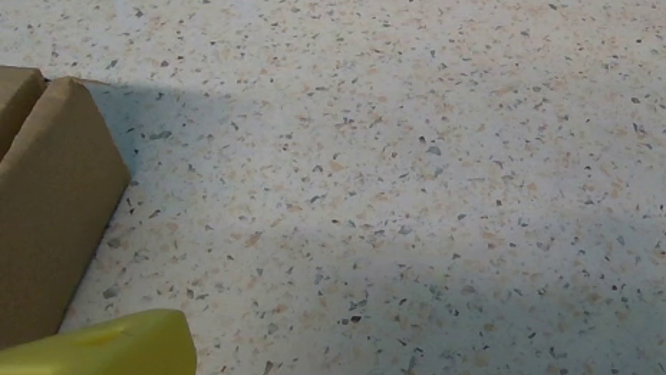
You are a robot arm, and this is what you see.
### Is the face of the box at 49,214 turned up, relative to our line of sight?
no

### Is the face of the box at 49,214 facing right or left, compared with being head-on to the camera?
right

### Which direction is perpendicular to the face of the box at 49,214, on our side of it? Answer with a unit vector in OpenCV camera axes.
[0.98, 0.11, -0.14]

